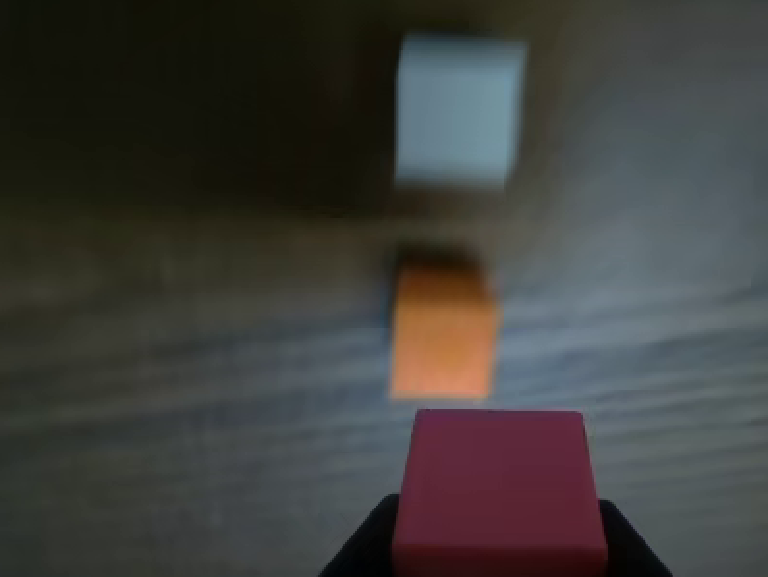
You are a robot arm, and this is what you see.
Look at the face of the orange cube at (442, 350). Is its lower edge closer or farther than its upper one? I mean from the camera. farther
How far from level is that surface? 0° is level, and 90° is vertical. 7°
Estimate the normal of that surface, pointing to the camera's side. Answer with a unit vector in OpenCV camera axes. (-0.07, 0.21, -0.98)
